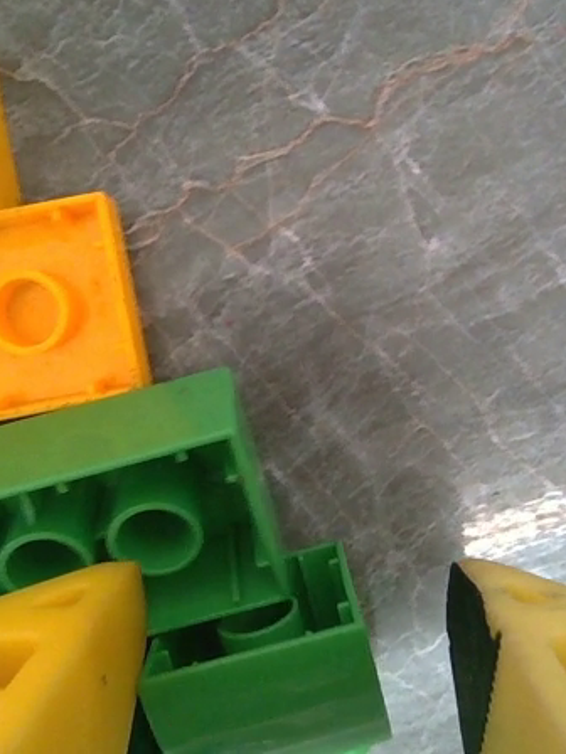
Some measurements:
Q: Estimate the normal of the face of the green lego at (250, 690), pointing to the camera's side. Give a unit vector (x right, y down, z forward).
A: (0.05, 0.18, -0.98)
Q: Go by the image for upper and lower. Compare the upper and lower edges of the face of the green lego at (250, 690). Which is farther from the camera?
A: The lower edge
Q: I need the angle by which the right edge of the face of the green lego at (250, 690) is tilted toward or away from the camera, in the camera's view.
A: 0°
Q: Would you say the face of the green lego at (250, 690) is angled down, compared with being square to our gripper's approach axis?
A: No
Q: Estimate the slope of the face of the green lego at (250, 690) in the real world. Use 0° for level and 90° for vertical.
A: 4°
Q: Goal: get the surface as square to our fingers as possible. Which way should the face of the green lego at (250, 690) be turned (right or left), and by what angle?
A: Turn it left by 5°
